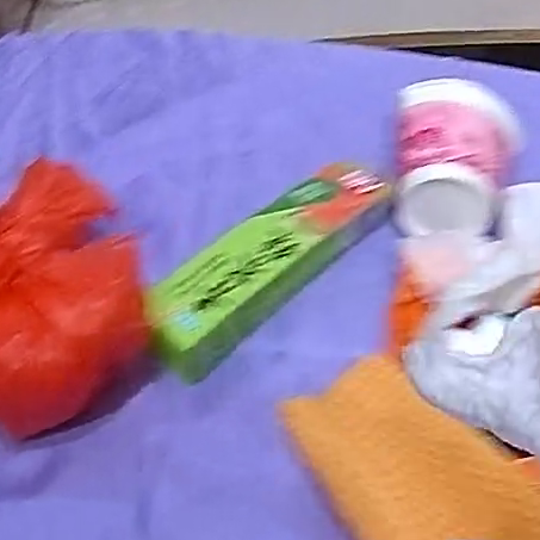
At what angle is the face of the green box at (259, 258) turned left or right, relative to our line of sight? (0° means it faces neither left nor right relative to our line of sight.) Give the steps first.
Normal (right, down, forward): [-0.01, -0.69, -0.73]
Result: left by 1°
